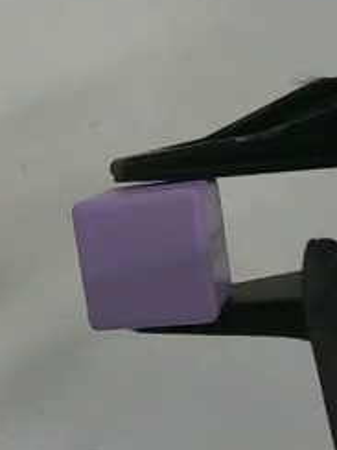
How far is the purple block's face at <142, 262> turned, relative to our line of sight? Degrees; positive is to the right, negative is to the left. -13
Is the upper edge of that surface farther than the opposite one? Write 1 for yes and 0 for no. 0
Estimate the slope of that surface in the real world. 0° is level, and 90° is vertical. 53°
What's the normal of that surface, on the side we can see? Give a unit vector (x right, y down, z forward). (-0.18, 0.15, -0.97)
